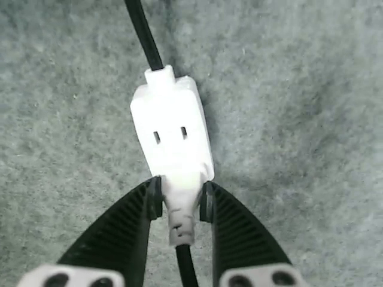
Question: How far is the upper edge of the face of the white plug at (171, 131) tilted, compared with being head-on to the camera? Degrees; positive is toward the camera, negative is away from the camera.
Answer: 28

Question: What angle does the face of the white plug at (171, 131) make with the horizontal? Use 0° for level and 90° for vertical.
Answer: 5 deg

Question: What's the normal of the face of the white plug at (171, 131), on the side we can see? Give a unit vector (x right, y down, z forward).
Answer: [-0.01, 0.51, -0.86]

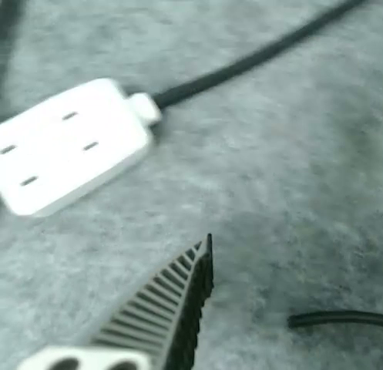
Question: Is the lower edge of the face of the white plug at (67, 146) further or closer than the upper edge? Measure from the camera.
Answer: closer

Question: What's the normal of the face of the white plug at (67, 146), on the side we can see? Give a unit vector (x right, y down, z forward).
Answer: [0.06, -0.11, -0.99]

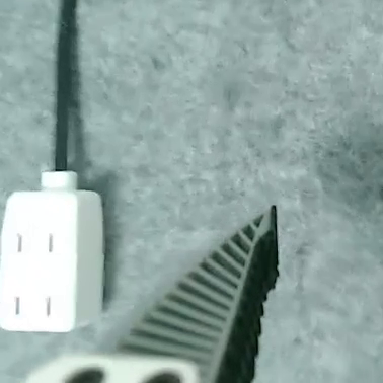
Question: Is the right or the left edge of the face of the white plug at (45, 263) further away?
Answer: left

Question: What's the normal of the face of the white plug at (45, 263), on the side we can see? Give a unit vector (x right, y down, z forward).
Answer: [-0.35, 0.01, -0.94]

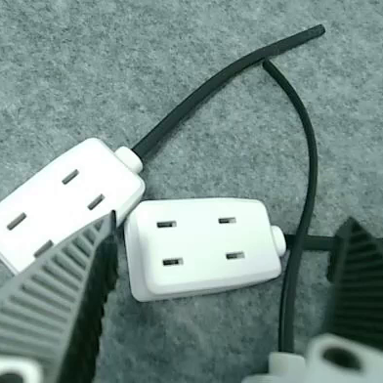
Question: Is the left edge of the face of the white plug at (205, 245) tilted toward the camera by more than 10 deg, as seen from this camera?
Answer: yep

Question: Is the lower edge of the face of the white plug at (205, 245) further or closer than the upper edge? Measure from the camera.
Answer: closer

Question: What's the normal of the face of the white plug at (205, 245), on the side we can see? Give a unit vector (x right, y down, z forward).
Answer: [0.39, -0.31, -0.87]

